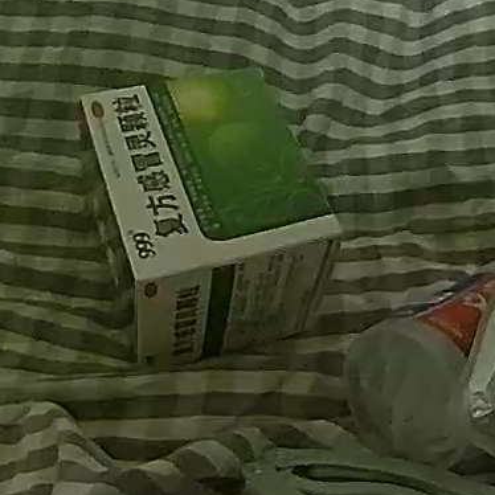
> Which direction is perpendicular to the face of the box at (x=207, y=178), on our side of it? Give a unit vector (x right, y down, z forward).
(0.09, -0.54, -0.84)
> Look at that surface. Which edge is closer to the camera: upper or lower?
Lower.
